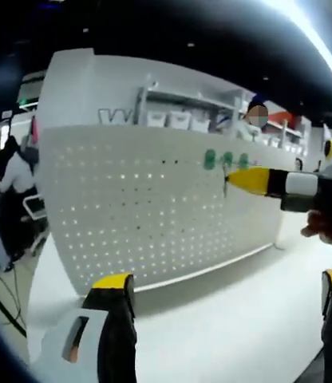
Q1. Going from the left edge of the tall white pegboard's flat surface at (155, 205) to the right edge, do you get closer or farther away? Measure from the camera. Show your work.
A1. Normal (right, down, forward): x=0.32, y=0.28, z=-0.91
Result: Farther away.

